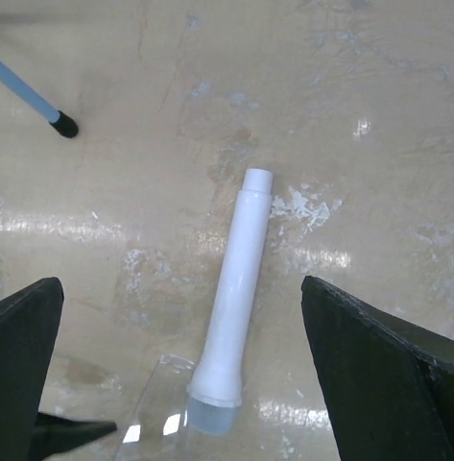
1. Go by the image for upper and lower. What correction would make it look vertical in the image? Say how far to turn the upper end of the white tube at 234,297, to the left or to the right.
Turn it 12° to the left
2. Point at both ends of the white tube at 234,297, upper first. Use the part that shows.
260,169 and 206,433
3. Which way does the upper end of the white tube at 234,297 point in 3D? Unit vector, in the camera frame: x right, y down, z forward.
(0.20, -0.97, 0.12)
